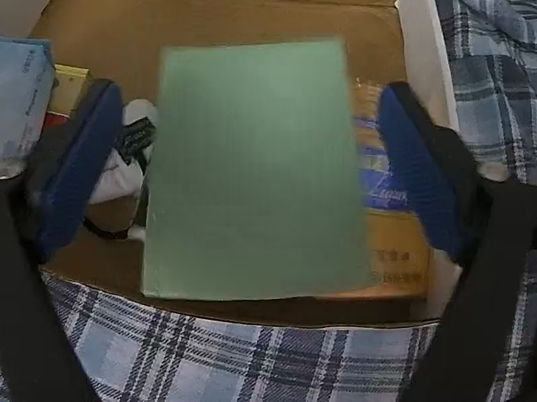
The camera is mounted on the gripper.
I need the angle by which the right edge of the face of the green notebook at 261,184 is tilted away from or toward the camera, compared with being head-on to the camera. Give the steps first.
Normal (right, down, forward): x=0.08, y=-0.29, z=-0.95
Result: 4° away
